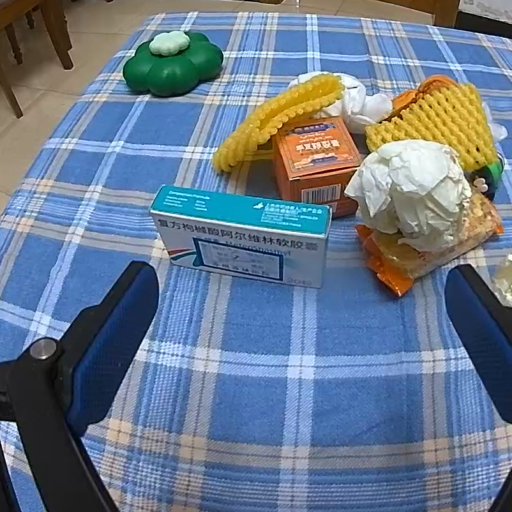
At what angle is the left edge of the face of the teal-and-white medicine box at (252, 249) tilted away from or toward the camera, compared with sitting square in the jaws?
9° away
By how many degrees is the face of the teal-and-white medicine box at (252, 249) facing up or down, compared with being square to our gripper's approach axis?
27° down
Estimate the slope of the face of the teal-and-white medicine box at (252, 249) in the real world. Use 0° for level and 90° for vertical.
89°
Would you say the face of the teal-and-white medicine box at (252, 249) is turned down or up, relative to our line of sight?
Down
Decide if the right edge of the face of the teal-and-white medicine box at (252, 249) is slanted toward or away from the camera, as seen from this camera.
Toward
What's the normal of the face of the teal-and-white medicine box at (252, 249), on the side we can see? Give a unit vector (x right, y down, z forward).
x=-0.23, y=0.82, z=-0.53
